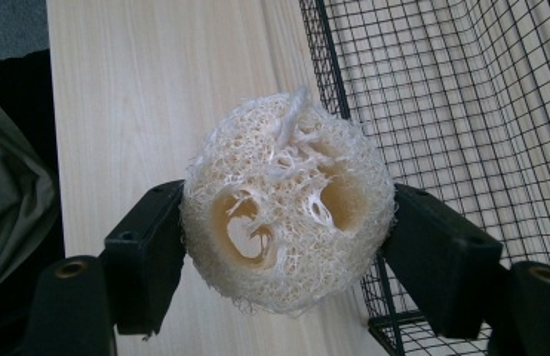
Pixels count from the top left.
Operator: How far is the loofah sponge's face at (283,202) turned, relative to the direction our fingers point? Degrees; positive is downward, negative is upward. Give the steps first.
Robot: Normal (right, down, forward): x=0.13, y=-0.04, z=-0.99
Fingers: x=-0.07, y=-0.31, z=0.95
Result: -20
